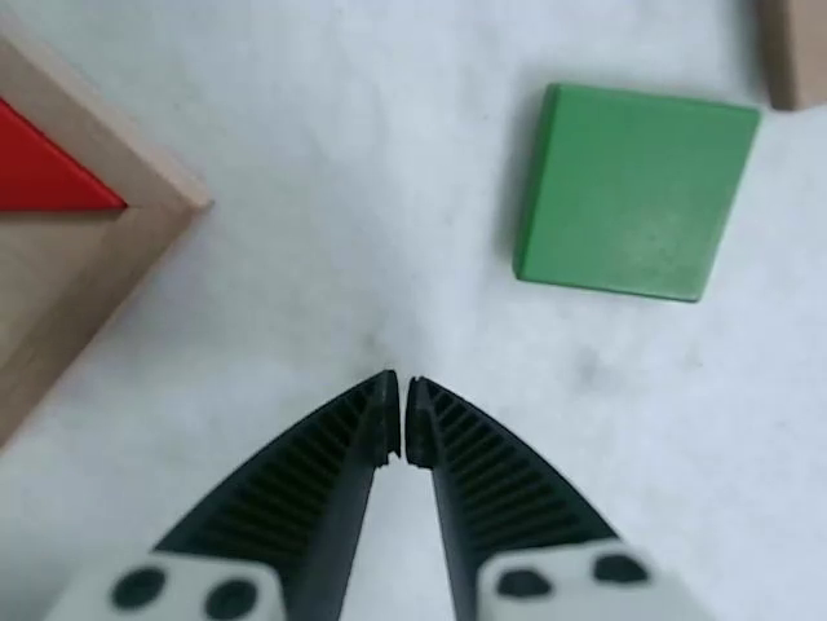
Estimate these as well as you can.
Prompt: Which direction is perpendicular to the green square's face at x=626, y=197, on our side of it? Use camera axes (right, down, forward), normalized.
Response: x=-0.03, y=0.36, z=-0.93

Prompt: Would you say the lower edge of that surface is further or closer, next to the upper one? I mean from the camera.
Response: Further.

